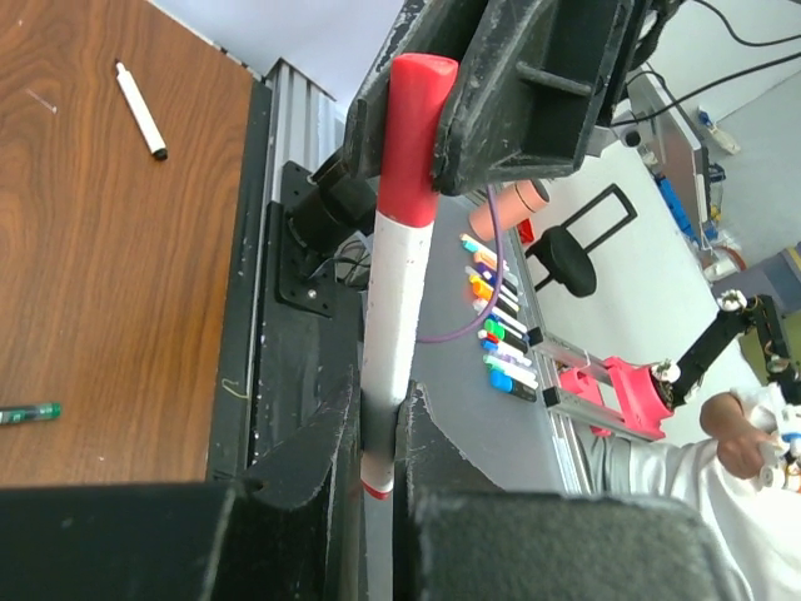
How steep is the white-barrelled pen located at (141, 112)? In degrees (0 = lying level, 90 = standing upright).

1 degree

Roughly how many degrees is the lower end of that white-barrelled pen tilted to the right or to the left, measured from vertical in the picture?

right by 26 degrees

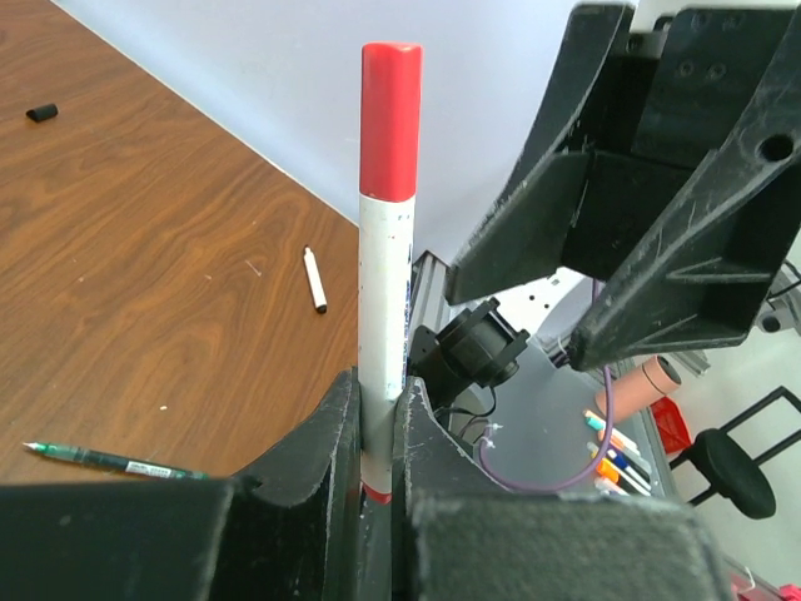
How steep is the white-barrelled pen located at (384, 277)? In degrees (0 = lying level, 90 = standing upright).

54 degrees

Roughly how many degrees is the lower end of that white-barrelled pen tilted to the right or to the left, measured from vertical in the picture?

left by 2 degrees

